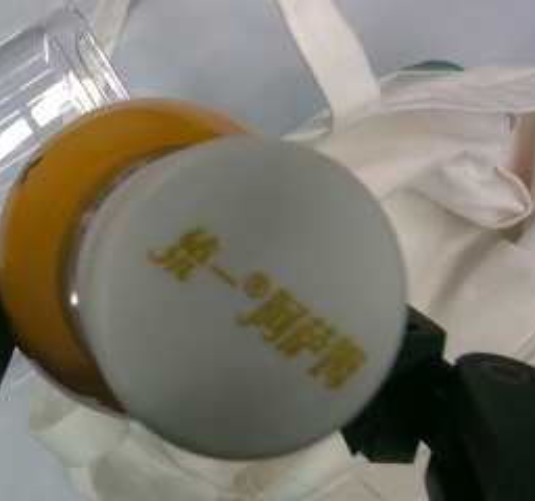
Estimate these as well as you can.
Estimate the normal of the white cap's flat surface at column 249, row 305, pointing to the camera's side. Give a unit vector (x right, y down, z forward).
[0.38, 0.02, -0.92]
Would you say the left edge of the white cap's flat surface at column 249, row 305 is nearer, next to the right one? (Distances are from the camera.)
yes
